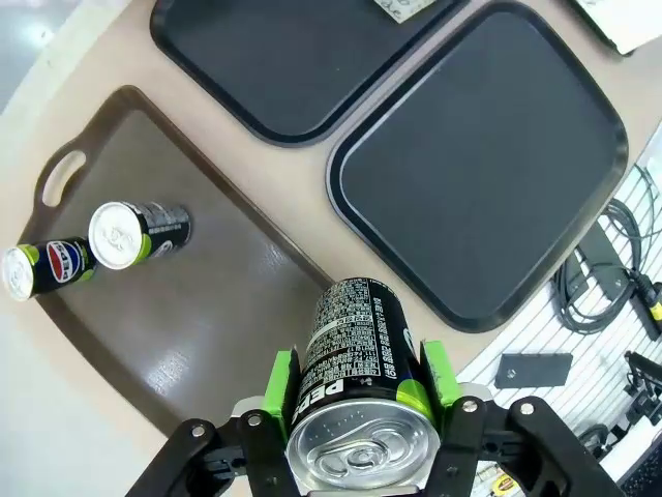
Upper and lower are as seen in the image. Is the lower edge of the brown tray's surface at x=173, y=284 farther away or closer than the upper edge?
Farther away.
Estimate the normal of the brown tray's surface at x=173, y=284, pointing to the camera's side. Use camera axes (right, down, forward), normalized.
x=0.01, y=0.15, z=-0.99
